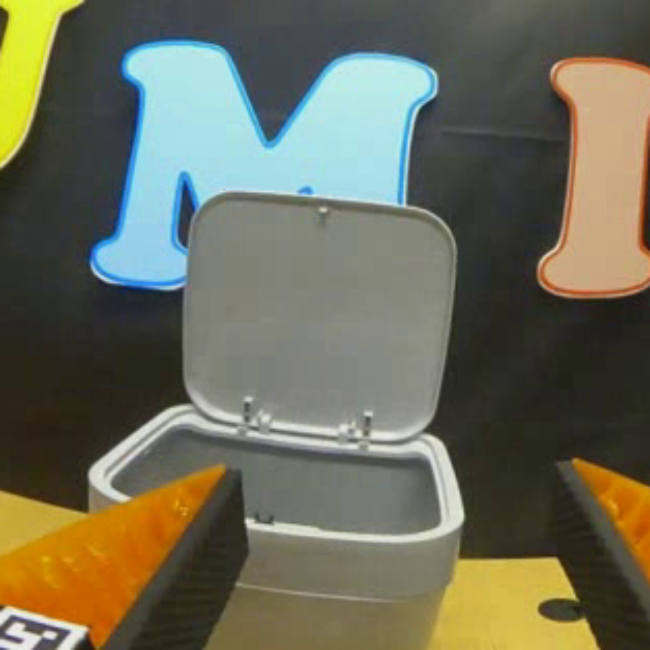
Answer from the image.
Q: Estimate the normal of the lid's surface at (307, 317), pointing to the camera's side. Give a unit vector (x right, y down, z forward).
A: x=-0.09, y=0.30, z=-0.95
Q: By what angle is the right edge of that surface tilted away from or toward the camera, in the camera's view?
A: 7 degrees toward
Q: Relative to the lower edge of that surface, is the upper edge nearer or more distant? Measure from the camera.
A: nearer
